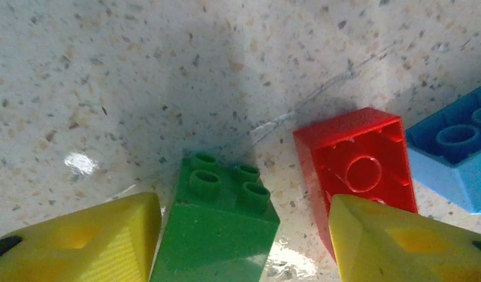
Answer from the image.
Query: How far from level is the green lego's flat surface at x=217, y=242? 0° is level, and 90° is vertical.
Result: 5 degrees
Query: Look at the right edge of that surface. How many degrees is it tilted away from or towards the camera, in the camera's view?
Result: 10 degrees away
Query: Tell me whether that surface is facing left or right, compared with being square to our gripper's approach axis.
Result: Right
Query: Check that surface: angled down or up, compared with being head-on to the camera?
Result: Down
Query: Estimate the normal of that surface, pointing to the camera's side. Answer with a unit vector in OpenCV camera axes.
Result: x=0.21, y=0.32, z=-0.92
